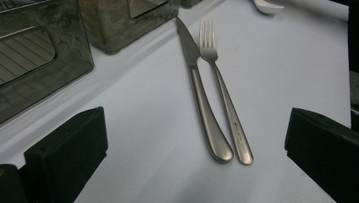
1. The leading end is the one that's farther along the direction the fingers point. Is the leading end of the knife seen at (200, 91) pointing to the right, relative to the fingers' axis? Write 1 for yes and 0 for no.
0
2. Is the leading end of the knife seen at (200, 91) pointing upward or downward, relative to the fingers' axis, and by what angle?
33° upward
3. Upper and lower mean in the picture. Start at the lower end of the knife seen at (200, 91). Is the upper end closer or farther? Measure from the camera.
farther
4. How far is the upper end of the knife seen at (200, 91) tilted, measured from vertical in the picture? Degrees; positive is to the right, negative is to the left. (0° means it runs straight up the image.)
-15
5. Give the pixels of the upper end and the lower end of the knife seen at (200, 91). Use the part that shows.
(179, 16) and (220, 164)
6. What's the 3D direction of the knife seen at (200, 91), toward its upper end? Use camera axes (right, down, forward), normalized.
(-0.13, -0.77, 0.63)
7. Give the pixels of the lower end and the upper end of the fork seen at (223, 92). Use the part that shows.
(248, 164) and (198, 21)
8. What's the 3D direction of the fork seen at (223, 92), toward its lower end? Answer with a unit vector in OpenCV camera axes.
(0.12, 0.78, -0.61)
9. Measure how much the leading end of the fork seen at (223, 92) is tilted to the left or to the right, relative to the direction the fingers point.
8° to the left
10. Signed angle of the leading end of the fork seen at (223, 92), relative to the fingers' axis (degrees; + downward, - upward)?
-35
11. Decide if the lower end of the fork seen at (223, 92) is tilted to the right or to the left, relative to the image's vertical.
to the right
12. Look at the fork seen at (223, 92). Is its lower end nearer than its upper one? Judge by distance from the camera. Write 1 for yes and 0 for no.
1
